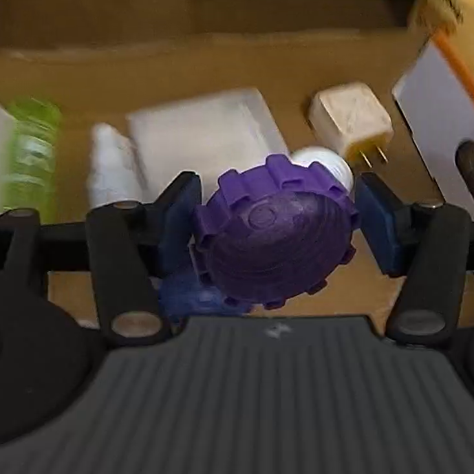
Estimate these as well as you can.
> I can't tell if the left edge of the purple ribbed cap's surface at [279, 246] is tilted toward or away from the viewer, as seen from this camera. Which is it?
Toward the viewer.
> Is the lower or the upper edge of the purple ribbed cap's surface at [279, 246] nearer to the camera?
The upper edge.
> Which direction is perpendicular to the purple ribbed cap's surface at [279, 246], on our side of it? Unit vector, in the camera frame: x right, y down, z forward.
(0.14, 0.62, -0.77)
